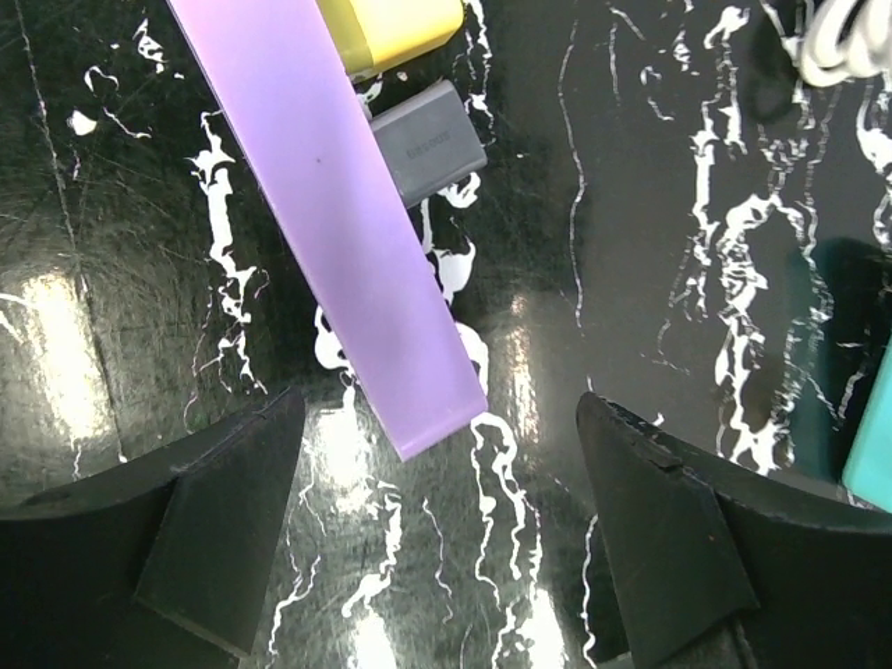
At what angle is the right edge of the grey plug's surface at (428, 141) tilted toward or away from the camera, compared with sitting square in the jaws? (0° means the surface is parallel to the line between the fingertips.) 18° away
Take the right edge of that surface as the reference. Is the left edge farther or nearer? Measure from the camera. nearer
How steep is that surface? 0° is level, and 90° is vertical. 2°
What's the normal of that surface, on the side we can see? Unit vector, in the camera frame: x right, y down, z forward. (0.31, 0.21, -0.93)
